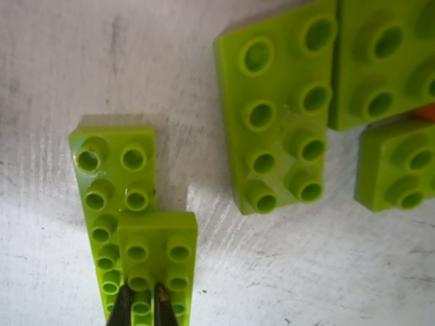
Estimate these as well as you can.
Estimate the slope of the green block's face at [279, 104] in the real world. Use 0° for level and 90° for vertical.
2°.
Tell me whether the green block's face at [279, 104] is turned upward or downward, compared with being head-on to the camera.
Down.
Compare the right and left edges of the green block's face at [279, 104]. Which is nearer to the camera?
Left.
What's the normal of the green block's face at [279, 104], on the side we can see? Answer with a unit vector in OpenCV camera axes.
[0.33, 0.33, -0.88]
